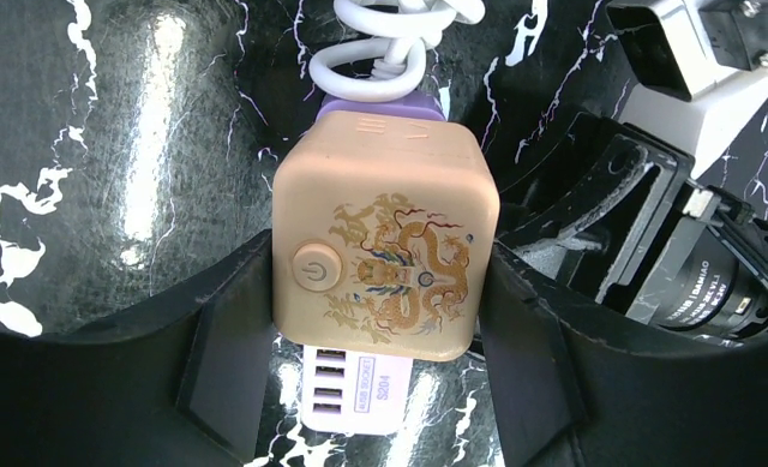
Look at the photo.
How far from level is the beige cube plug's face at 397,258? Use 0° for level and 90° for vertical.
16 degrees
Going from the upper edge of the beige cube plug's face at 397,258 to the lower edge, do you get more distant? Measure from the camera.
Yes
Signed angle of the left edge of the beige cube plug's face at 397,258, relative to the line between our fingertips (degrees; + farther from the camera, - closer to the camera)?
1
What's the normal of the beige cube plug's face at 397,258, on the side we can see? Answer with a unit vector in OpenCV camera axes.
[-0.01, 0.38, -0.92]
